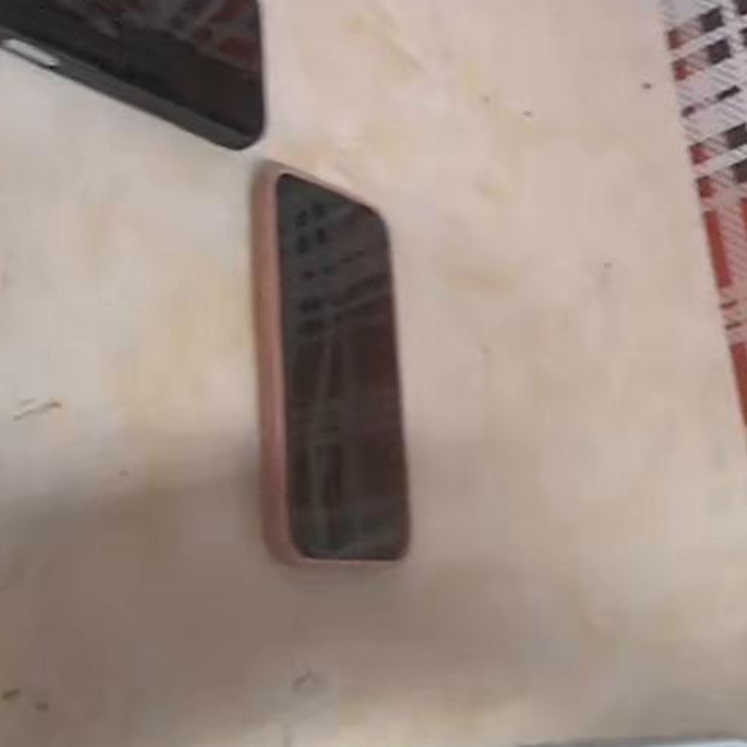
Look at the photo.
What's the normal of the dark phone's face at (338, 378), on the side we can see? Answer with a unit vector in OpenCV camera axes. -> (0.73, -0.24, -0.64)
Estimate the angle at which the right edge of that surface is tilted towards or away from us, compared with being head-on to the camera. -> Away by 47 deg.
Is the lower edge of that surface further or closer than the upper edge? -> Closer.
